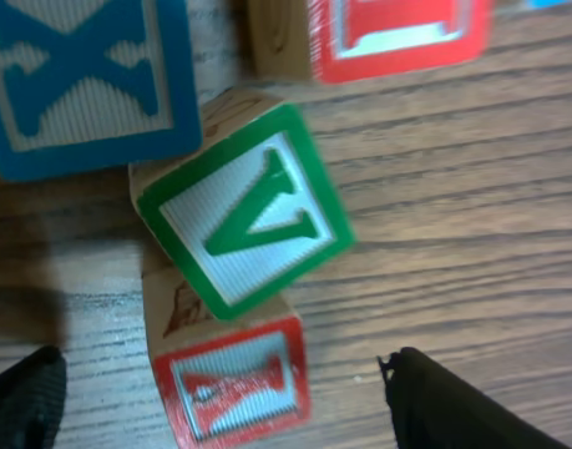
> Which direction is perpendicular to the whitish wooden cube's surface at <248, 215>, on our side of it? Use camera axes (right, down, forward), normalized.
[0.36, 0.34, -0.87]
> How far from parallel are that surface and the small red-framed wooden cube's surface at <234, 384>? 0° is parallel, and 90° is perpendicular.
2°
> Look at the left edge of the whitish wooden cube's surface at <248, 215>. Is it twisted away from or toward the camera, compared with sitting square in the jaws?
toward
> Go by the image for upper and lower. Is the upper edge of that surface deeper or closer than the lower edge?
closer
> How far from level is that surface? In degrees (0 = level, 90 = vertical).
2°
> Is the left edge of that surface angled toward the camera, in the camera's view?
yes
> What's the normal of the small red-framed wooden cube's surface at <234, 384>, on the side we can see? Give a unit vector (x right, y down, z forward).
[0.33, 0.37, -0.87]
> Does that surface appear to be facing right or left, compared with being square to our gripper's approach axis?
right
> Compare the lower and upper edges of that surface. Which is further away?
lower
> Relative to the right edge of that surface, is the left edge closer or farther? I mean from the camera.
closer
